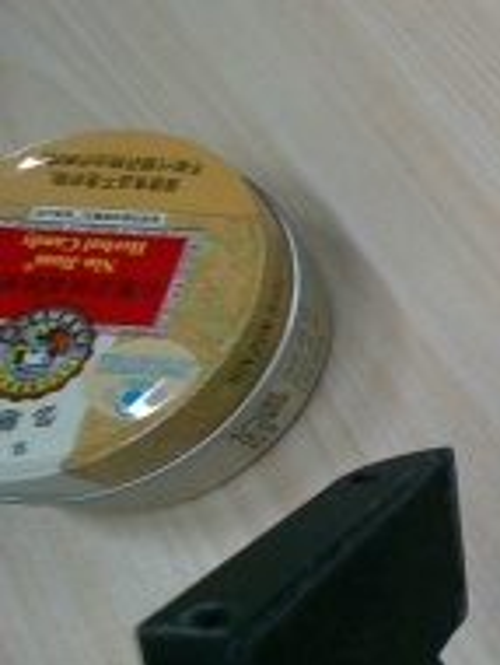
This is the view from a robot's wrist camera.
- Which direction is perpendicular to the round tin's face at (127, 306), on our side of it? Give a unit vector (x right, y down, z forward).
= x=-0.50, y=-0.44, z=-0.75
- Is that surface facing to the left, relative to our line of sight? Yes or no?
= yes
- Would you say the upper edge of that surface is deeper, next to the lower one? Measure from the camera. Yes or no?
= yes
